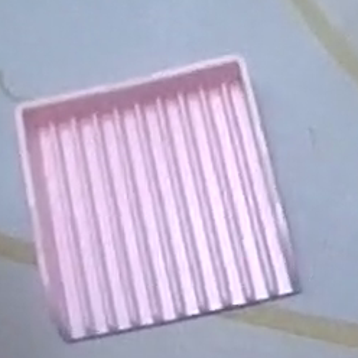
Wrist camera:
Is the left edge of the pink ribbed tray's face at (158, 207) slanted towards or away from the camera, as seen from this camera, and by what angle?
9 degrees away from the camera
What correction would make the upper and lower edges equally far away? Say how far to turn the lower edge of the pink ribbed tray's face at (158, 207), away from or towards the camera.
Turn it 13 degrees away from the camera
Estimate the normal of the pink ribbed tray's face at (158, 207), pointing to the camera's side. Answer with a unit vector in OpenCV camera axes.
[-0.14, -0.25, -0.96]
